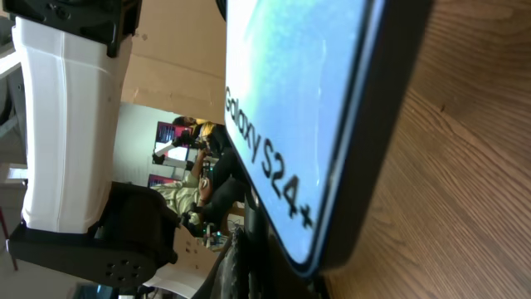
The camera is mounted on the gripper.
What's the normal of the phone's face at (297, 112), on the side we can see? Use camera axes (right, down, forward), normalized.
(-0.94, 0.03, -0.35)
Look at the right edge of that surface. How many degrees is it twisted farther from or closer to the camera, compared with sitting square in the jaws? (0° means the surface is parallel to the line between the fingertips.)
69° closer to the camera
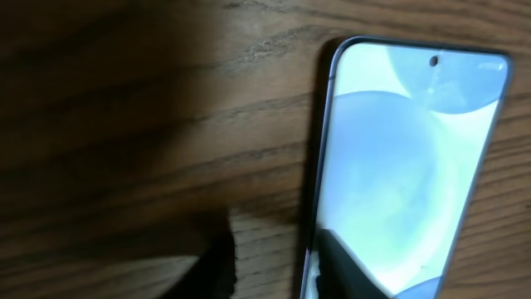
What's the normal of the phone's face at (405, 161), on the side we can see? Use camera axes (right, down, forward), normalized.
(0.25, 0.30, -0.92)
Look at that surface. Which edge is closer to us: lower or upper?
the upper edge
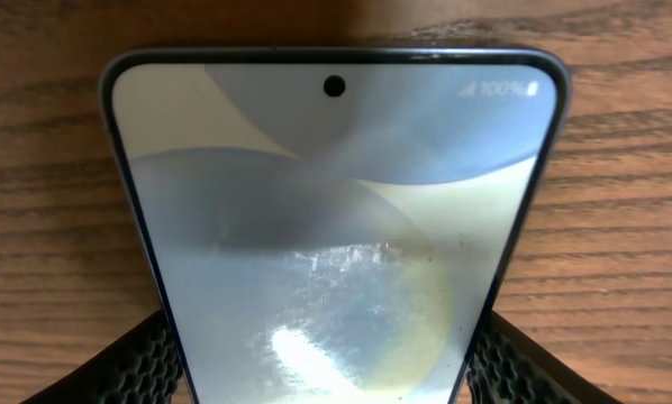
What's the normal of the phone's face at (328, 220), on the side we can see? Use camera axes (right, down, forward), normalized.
(0.04, 0.48, -0.88)
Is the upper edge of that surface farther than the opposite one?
no
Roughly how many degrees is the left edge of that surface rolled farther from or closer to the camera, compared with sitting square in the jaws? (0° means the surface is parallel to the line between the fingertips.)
1° farther from the camera
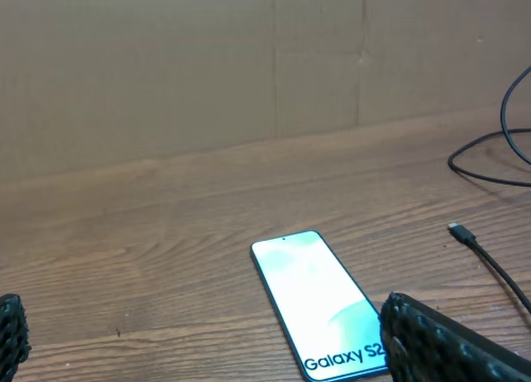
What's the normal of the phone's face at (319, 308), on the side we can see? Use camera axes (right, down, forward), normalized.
(-0.05, -0.85, -0.52)
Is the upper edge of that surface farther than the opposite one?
yes
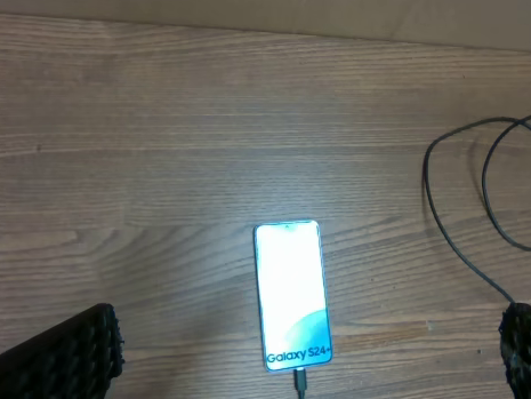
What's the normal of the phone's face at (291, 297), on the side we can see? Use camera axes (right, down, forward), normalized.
(0.12, -0.20, -0.97)
